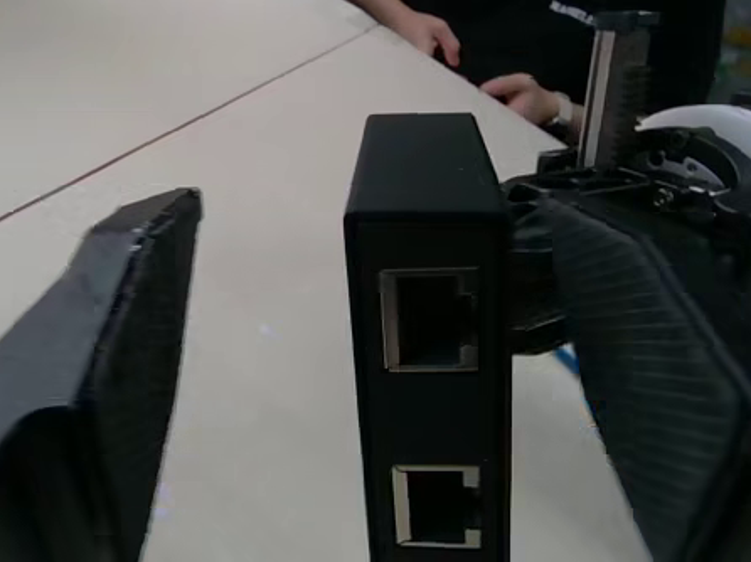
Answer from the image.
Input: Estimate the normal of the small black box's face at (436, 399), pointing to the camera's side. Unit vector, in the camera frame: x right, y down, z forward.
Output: [0.02, 0.39, -0.92]
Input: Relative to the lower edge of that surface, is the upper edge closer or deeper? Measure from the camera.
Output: Closer.
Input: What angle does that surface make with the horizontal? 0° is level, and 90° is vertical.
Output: 76°.
